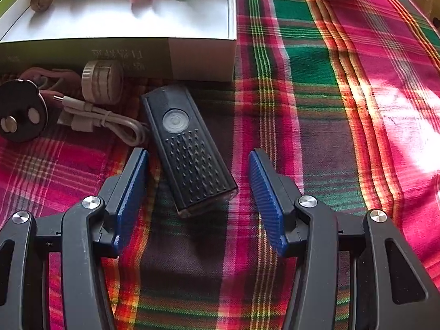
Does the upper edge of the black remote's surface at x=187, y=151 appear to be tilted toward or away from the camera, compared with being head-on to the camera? Away from the camera
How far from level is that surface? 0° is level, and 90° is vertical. 1 degree
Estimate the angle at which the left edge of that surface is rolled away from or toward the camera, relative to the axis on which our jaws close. 3 degrees away from the camera
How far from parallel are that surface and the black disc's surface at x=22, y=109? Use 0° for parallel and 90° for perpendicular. 50 degrees
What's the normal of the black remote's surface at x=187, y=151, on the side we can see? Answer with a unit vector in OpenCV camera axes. (0.03, -0.37, -0.93)
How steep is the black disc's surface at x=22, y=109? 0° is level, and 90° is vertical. 49 degrees
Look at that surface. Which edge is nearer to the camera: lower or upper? The upper edge
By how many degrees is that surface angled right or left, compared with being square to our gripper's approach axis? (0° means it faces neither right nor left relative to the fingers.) 9 degrees right
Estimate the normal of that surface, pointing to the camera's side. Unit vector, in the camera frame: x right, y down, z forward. (0.25, 0.44, -0.86)
